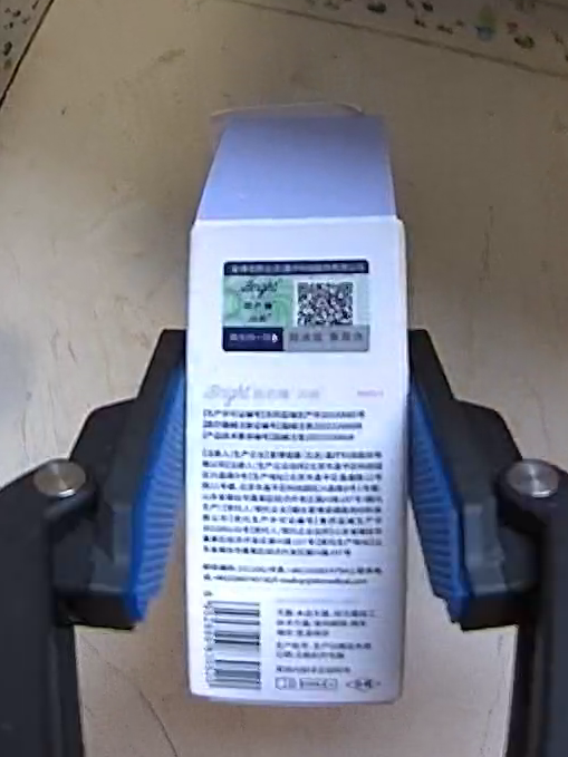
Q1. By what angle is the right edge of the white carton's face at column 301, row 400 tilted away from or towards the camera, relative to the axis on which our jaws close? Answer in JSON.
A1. {"direction": "towards", "degrees": 7}

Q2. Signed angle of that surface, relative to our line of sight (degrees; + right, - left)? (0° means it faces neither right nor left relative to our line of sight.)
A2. -6

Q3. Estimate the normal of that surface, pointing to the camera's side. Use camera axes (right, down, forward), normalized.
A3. (-0.13, 0.06, -0.99)

